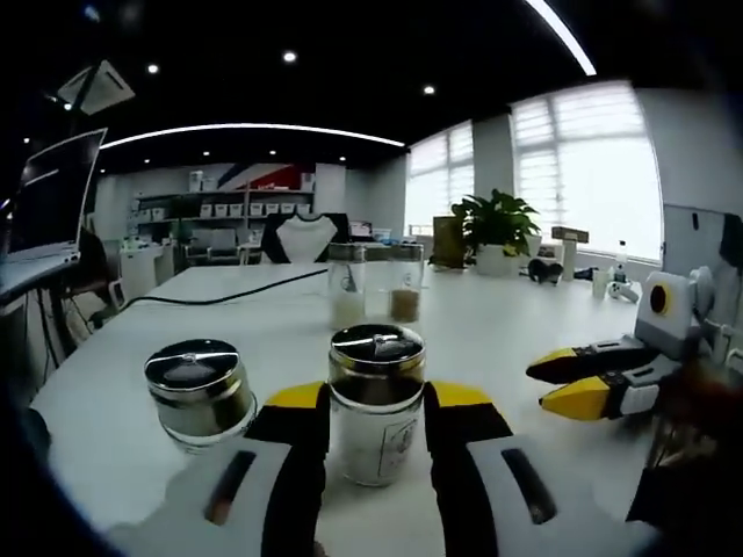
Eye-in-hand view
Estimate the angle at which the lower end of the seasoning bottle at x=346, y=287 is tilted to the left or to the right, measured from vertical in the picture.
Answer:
1° right
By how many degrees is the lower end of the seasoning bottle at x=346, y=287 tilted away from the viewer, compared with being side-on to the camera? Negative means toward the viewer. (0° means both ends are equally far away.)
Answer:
13
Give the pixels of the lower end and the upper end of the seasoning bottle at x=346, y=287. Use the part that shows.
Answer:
x=347, y=330 and x=346, y=244
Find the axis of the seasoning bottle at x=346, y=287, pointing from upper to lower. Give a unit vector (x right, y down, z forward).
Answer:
(-0.01, 0.98, 0.18)
